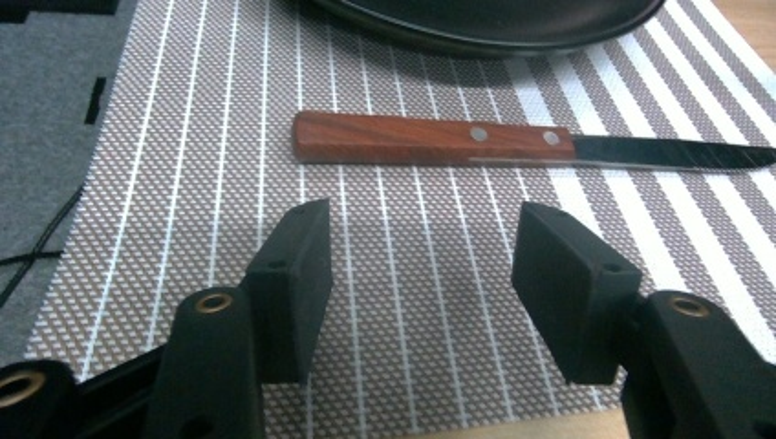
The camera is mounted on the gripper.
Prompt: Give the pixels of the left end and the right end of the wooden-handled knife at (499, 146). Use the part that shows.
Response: (293, 135) and (775, 161)

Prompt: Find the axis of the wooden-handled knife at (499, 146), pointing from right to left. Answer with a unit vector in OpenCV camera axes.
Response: (-0.97, -0.01, -0.23)

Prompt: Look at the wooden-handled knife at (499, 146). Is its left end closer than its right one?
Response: Yes

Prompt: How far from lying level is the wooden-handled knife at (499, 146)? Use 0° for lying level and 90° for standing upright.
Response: 3°

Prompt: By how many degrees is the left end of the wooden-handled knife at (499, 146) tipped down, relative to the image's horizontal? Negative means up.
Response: -3

